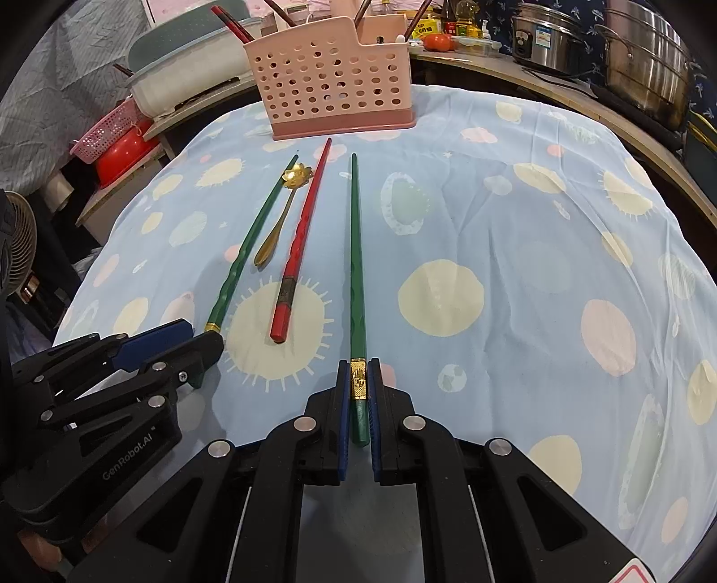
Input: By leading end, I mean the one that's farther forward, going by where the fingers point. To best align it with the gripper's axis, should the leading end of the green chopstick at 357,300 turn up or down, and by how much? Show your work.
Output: Ends: upper 354,153; lower 360,446
Axis, lower to upper (right, down, forward): x=-0.02, y=-0.79, z=0.61
Fingers: x=0.01, y=-0.22, z=0.98
Result: turn it down by 40 deg
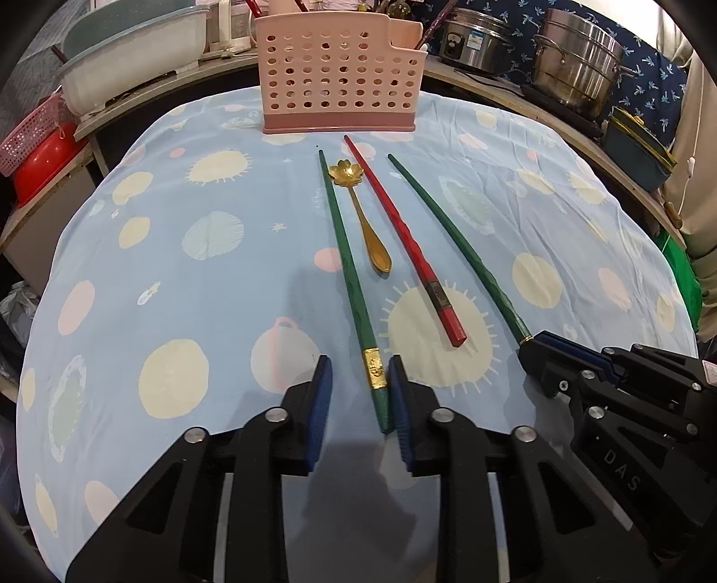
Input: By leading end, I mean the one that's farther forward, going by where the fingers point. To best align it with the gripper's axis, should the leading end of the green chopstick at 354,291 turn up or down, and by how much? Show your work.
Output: Ends: upper 320,149; lower 389,432
Axis, lower to upper (right, down, forward): x=-0.21, y=-0.81, z=0.56
Fingers: x=-0.01, y=-0.26, z=0.96
Result: turn it down by 40 deg
